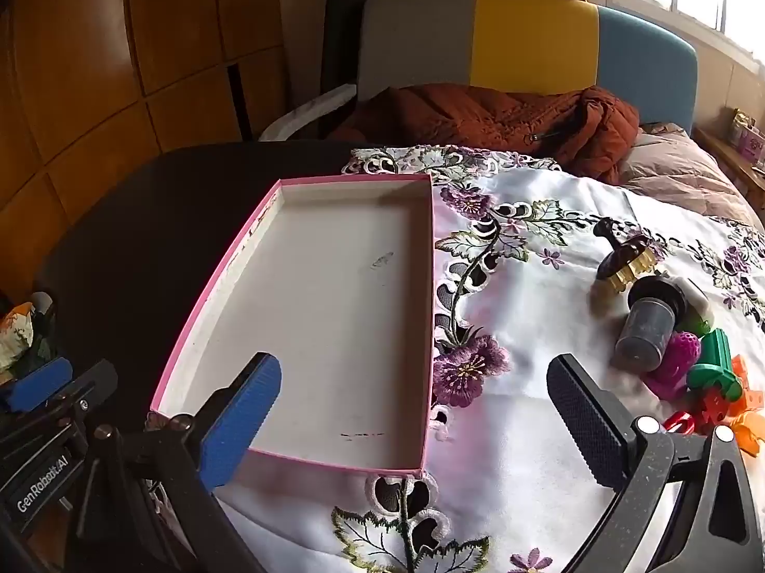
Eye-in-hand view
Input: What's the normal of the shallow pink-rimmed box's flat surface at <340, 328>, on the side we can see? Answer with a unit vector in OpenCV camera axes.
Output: (-0.10, -0.67, -0.74)
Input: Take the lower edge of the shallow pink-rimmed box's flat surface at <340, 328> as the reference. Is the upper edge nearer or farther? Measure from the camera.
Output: Farther.
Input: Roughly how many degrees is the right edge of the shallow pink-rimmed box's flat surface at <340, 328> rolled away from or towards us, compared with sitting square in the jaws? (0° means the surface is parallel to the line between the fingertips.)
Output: 2° towards us.
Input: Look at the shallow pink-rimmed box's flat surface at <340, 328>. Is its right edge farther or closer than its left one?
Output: Closer.
